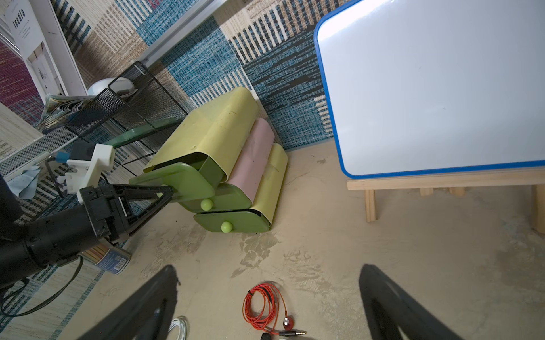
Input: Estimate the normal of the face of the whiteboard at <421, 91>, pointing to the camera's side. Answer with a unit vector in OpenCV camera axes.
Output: (-0.49, 0.42, -0.77)
